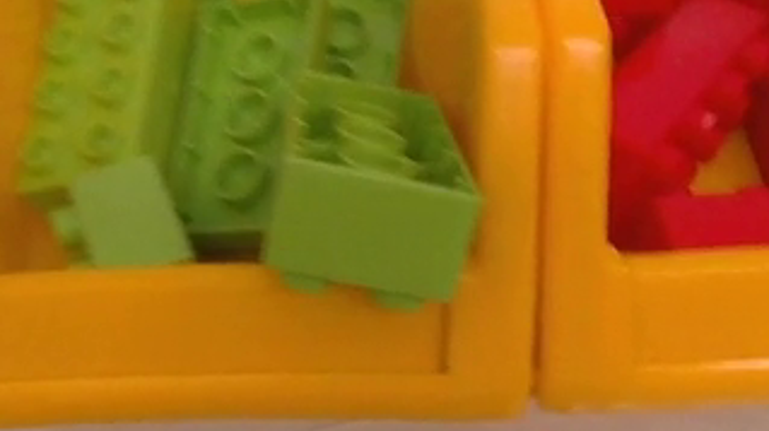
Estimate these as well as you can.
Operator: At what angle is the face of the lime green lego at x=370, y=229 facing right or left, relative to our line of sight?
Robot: Right by 1 degree
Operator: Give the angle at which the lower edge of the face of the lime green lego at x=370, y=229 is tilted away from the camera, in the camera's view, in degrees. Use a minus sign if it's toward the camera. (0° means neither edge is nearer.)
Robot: 18
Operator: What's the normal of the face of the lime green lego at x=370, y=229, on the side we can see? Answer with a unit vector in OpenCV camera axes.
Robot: x=0.03, y=0.29, z=-0.96
